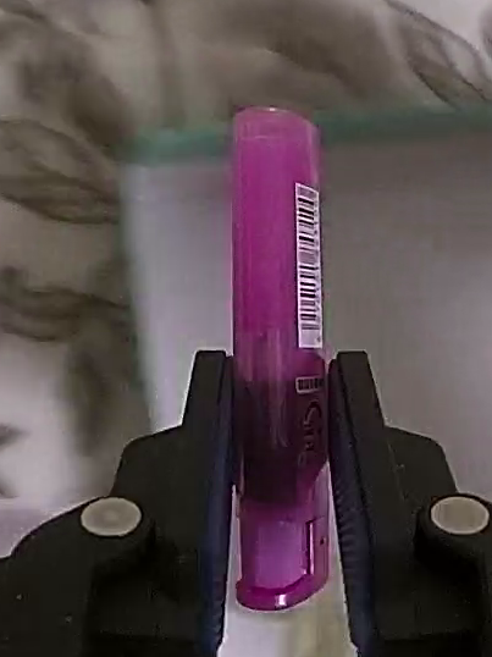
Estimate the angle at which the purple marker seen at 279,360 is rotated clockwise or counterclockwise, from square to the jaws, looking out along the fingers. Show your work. Ends: upper 272,109; lower 286,609
Axis, lower to upper (right, down, forward): x=-0.02, y=-1.00, z=0.00
Fingers: x=0.02, y=-0.45, z=0.90
Result: counterclockwise by 2°
